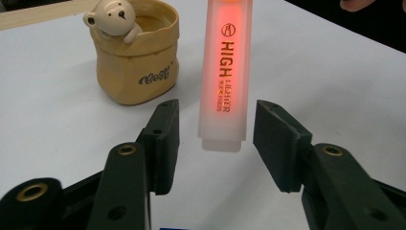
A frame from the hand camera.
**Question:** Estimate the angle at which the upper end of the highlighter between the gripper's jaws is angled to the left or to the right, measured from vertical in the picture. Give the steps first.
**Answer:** Ends: upper (231,0); lower (220,151)
Result: right by 4 degrees

